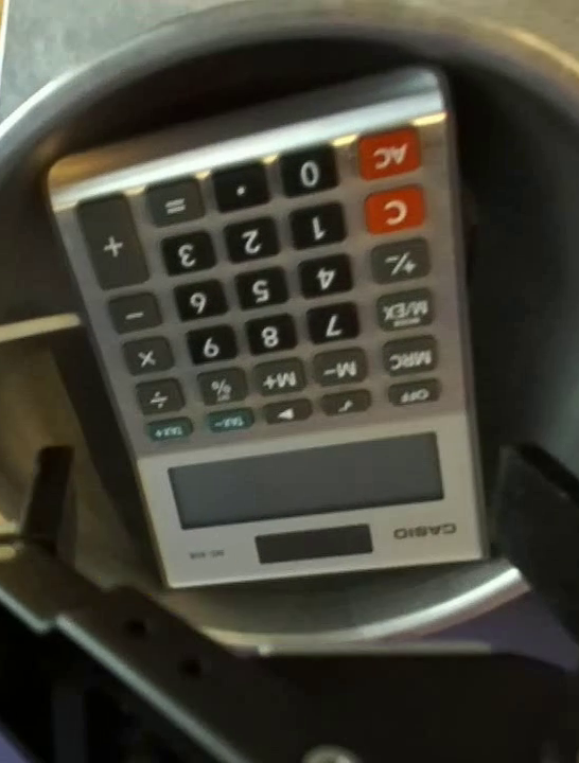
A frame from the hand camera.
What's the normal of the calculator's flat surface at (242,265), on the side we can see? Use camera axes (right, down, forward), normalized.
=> [0.00, 0.51, -0.86]
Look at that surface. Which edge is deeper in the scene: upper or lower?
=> lower
